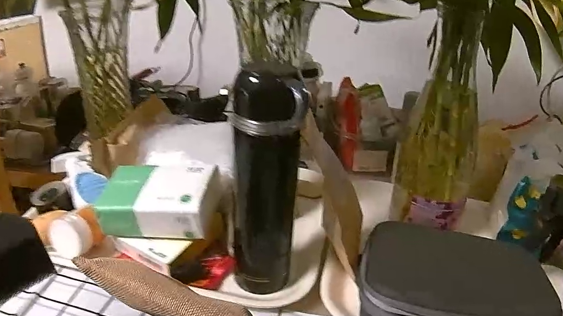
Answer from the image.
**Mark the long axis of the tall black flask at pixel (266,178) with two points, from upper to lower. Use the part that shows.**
(272,63) and (260,293)

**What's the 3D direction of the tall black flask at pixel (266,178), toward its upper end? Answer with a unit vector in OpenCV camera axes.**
x=0.07, y=-0.89, z=-0.46

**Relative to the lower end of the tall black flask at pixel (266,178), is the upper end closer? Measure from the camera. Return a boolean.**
true

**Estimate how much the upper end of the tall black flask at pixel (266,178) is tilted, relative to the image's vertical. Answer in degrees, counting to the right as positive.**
3

